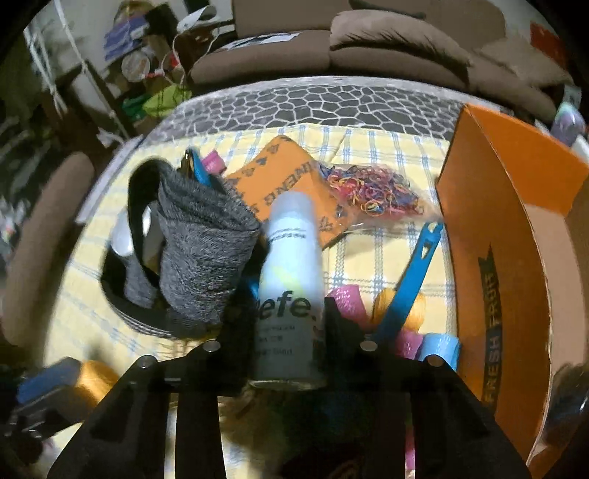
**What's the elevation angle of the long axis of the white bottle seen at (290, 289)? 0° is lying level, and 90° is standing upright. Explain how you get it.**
Ends: lower (286, 387); upper (293, 191)
Axis, upper to lower (right, down, forward): x=-0.01, y=0.69, z=-0.73
Up: x=-0.14, y=-0.51, z=-0.85
Result: 16°

